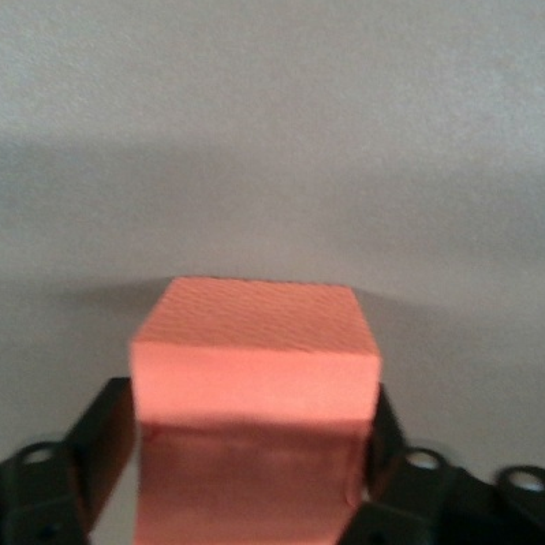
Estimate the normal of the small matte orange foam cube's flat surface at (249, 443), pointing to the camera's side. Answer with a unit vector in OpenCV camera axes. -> x=0.00, y=0.34, z=-0.94
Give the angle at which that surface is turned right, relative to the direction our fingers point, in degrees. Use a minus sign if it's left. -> 0
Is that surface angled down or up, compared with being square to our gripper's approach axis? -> down
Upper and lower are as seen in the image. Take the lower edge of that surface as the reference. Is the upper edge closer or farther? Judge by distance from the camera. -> closer
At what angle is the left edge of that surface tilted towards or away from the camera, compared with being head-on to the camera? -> away by 3 degrees
